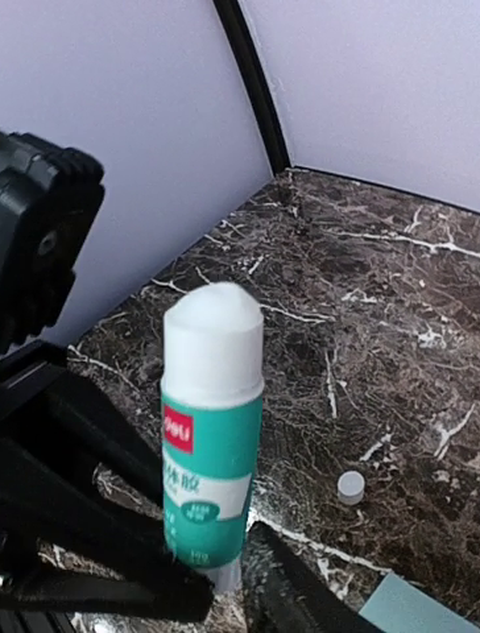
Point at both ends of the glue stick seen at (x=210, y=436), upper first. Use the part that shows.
(x=215, y=282) and (x=197, y=590)

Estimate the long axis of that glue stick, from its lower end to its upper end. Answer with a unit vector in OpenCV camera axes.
x=0.03, y=-0.96, z=-0.27

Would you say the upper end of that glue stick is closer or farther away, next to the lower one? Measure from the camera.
Closer.

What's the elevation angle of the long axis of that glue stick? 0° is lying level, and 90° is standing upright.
58°.

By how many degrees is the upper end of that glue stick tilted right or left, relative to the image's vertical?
3° right.

